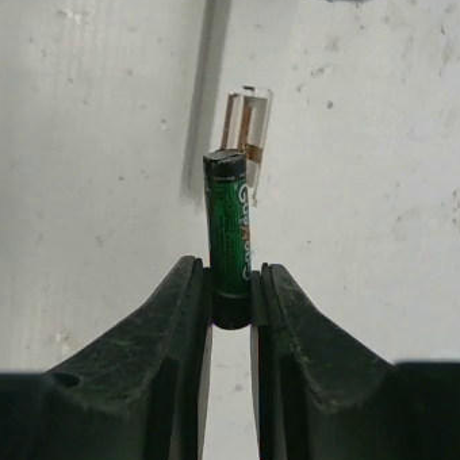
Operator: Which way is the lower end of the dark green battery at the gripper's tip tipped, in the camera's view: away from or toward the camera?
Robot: Away from the camera.
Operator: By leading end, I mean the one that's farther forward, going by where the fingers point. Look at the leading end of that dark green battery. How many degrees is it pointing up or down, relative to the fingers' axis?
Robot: 59° up.
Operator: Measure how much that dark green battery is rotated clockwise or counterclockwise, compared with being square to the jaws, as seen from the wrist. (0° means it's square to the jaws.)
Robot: 3° counterclockwise.
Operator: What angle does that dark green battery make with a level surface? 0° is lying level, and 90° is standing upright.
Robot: 1°.
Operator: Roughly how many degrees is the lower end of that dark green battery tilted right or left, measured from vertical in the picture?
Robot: 3° right.
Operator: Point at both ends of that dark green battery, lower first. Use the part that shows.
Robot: (234, 329) and (224, 150)
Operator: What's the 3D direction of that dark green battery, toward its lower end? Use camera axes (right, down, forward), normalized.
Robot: (0.05, 0.92, 0.38)
